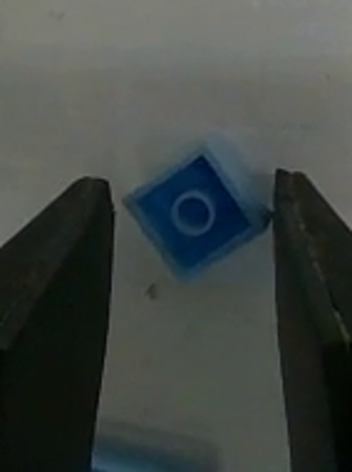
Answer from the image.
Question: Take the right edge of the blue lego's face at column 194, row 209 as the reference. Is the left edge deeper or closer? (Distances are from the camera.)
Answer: deeper

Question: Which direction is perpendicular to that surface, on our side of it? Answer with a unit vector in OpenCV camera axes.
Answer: (-0.23, 0.24, -0.94)

